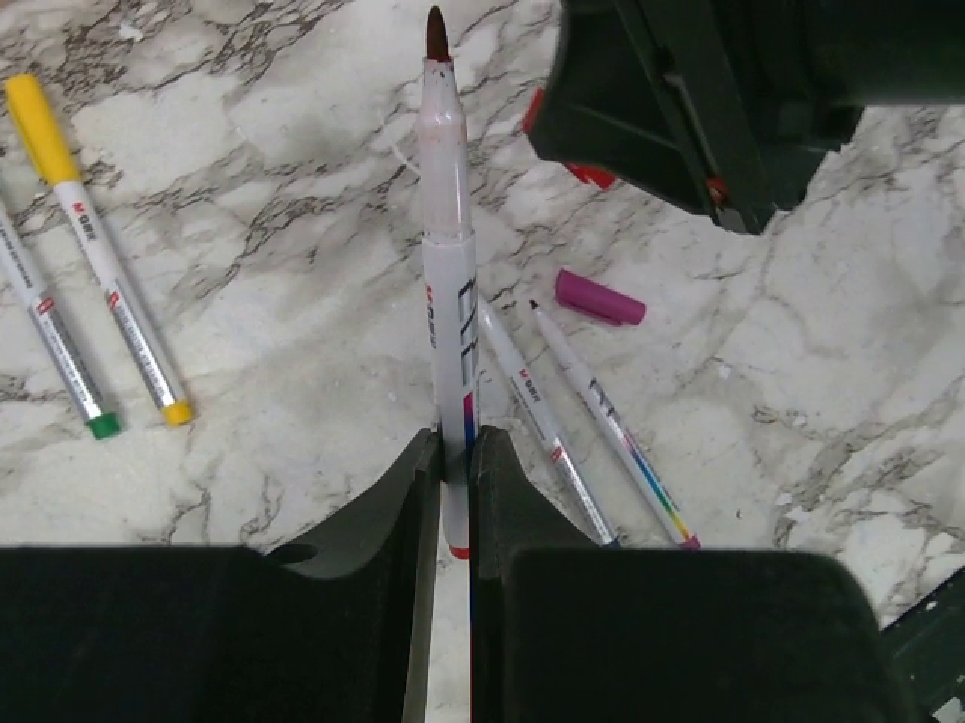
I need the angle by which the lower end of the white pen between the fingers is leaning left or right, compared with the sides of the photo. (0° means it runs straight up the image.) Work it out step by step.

Ends: lower (x=464, y=558); upper (x=435, y=6)
Result: 3 deg right

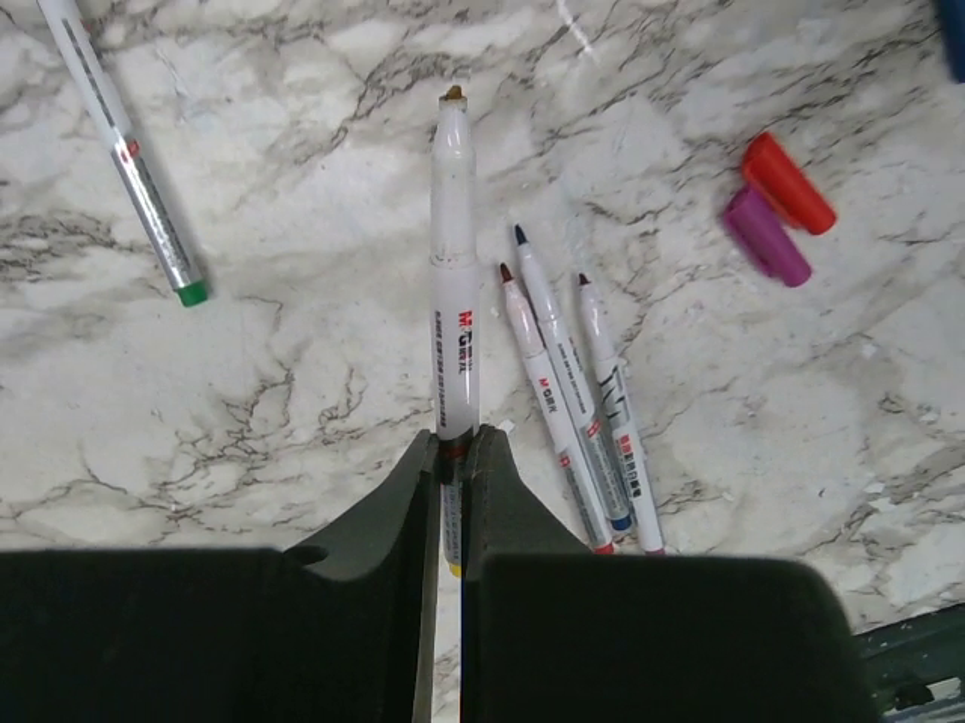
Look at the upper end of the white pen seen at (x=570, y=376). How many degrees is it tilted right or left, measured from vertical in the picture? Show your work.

Ends: upper (x=518, y=225); lower (x=623, y=531)
Result: 19 deg left

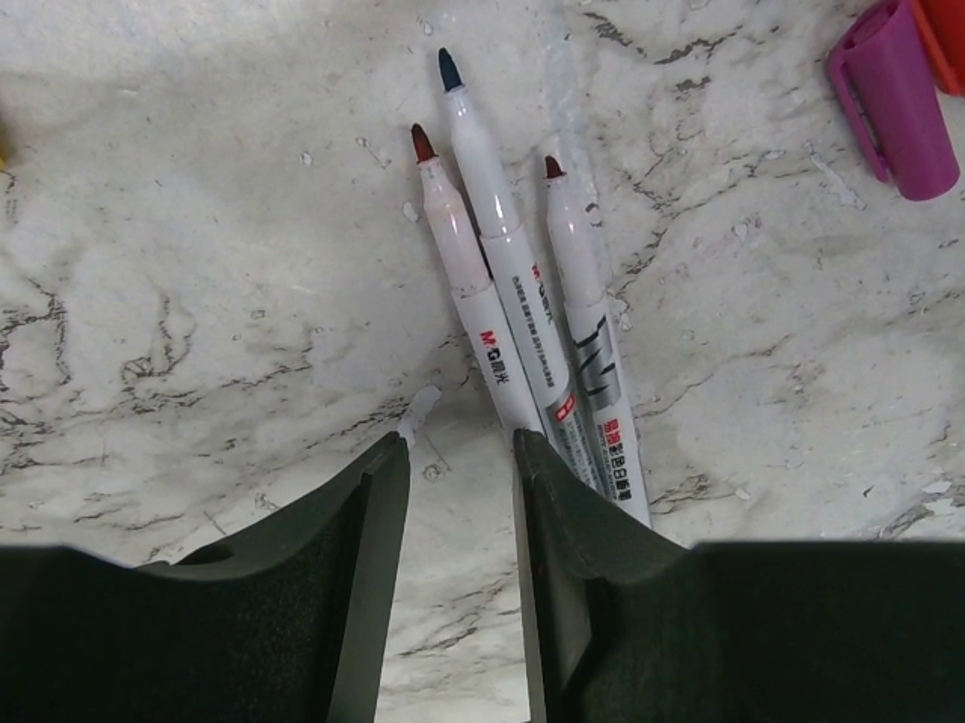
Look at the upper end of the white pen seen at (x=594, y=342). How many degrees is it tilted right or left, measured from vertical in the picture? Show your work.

Ends: upper (x=552, y=156); lower (x=635, y=527)
Result: 13 deg left

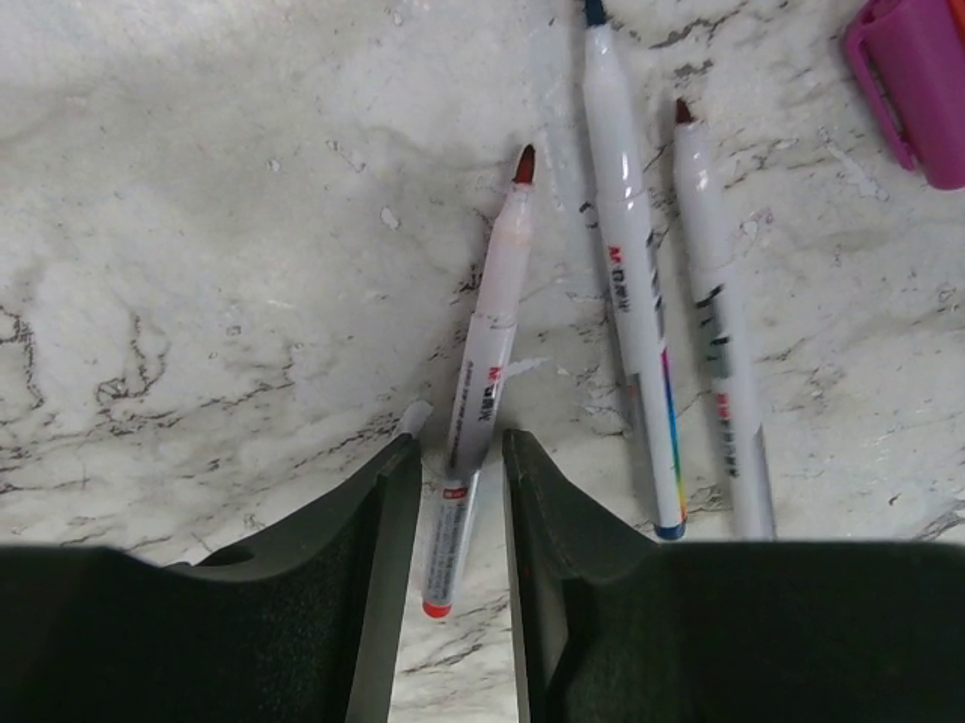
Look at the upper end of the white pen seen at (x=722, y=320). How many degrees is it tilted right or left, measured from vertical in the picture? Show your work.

Ends: upper (x=683, y=99); lower (x=759, y=539)
Result: 10 deg left

